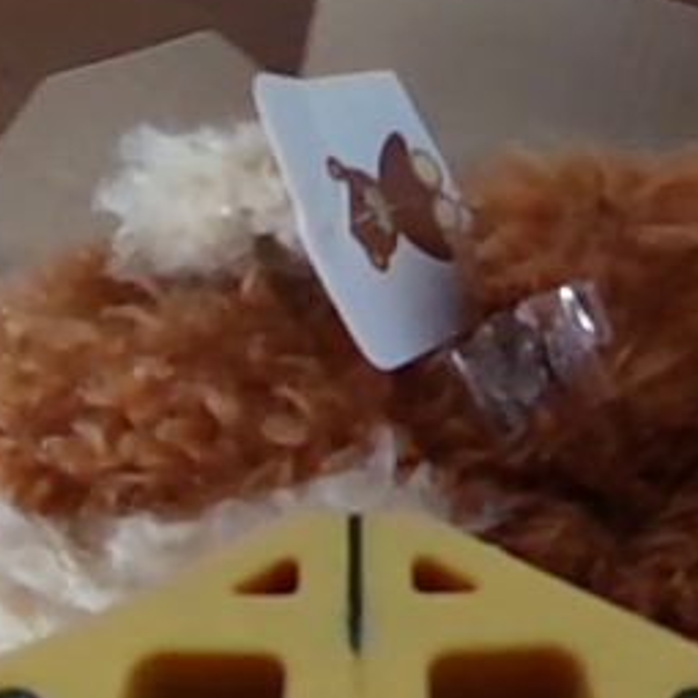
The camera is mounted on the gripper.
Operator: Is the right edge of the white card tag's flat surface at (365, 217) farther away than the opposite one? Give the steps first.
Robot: Normal (right, down, forward): [0.61, -0.39, -0.69]
Result: Yes.
